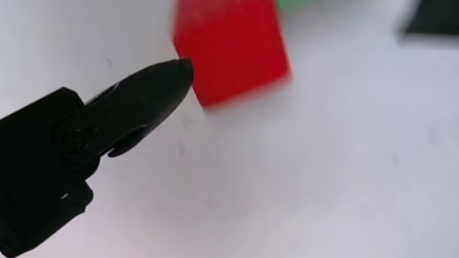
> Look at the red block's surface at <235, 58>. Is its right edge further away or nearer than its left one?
further away
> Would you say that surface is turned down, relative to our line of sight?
yes
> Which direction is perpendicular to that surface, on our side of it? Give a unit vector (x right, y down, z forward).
[0.11, 0.65, -0.75]
